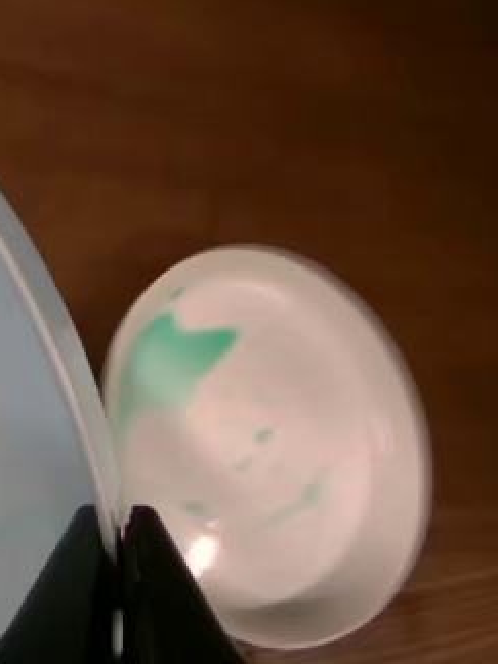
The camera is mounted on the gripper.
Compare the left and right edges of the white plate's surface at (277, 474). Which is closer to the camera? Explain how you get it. Normal (right, down, forward): (0.57, -0.25, -0.78)
Result: Left
